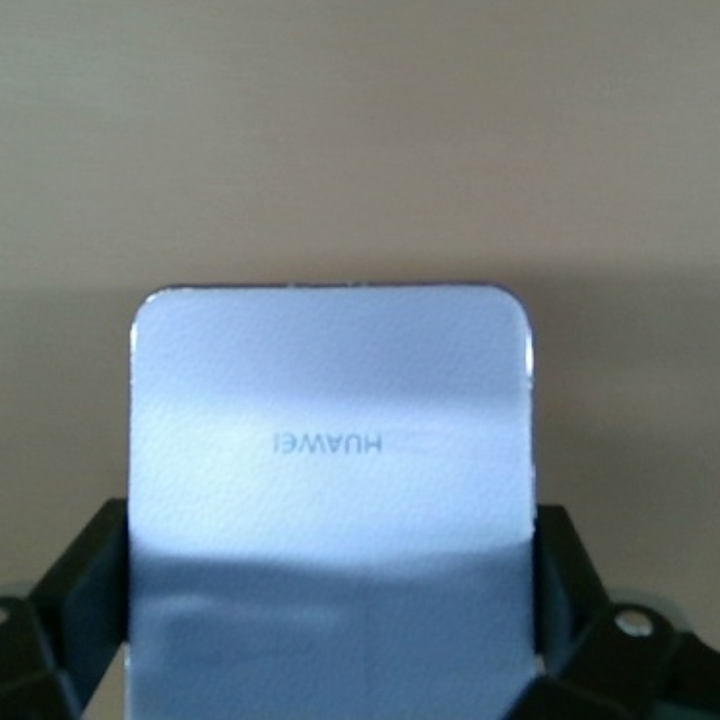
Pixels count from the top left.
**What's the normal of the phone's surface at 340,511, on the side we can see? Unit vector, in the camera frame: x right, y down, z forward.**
x=-0.04, y=0.03, z=-1.00

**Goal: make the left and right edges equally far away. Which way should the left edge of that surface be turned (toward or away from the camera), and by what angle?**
turn it toward the camera by 4°

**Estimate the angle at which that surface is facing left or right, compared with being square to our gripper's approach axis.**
0°

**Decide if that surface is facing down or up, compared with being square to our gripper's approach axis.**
up

